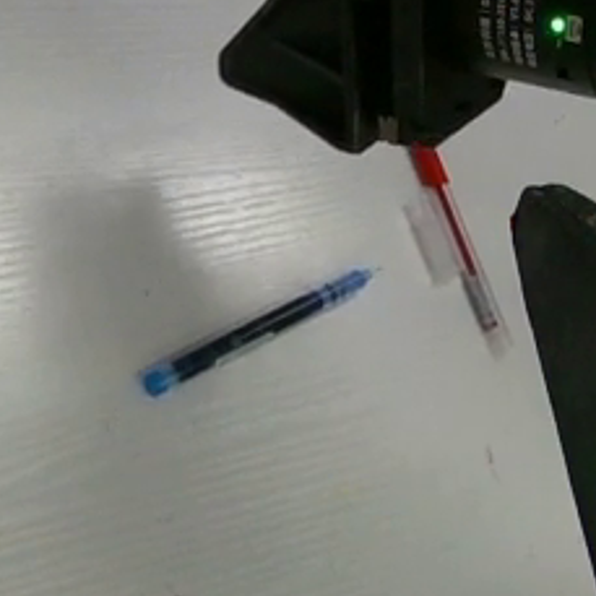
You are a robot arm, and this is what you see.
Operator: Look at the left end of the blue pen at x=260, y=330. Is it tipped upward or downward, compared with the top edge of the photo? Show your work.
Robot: Ends: left x=143, y=386; right x=374, y=274
Result: down
